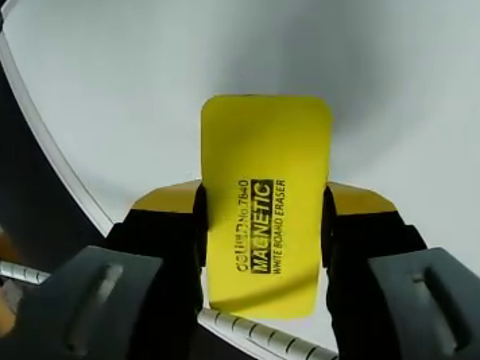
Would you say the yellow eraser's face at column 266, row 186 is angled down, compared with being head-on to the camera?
Yes.

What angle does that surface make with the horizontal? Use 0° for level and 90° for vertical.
8 degrees.

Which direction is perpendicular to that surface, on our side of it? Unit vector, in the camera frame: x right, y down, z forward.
x=-0.06, y=0.19, z=-0.98

